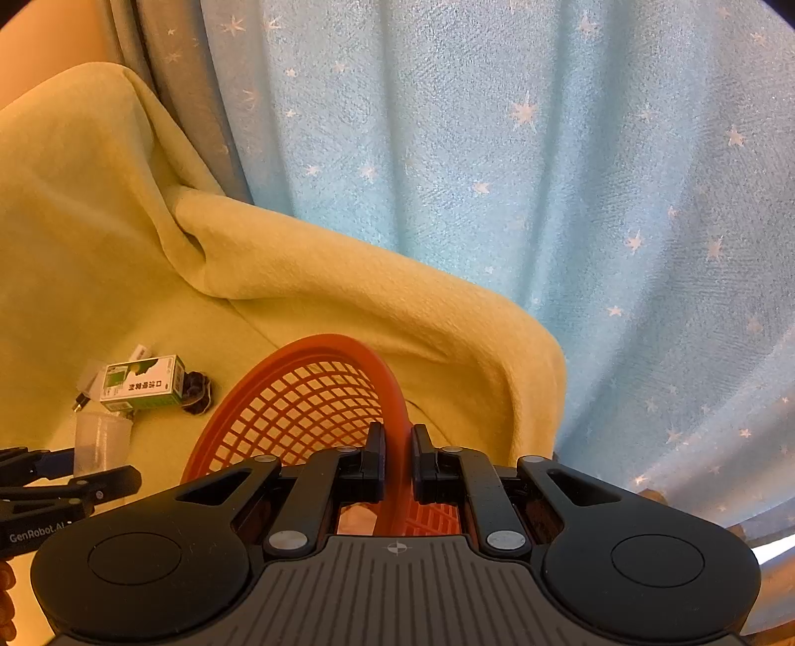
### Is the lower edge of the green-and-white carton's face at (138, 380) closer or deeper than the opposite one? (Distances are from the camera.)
closer

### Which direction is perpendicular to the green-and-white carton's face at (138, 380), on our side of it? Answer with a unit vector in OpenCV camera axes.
[0.04, -0.64, -0.76]

